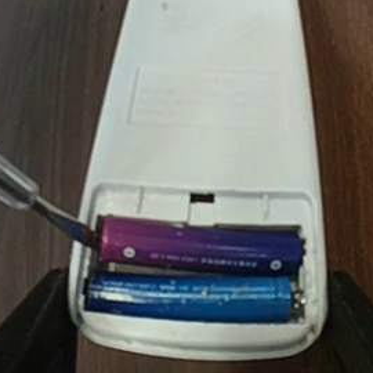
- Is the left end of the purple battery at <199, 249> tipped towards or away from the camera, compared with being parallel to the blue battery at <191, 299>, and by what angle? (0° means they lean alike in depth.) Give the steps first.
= Ends: left <97, 238>; right <302, 255>
Axis, right to left (right, down, forward): [-1.00, -0.09, 0.05]
Other ends: left <86, 289>; right <296, 301>
Other axis, right to left: [-1.00, -0.05, 0.04]
Result: 0°.
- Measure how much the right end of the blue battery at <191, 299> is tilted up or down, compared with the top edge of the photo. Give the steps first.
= Ends: right <296, 301>; left <86, 289>
Result: Down by 3°.
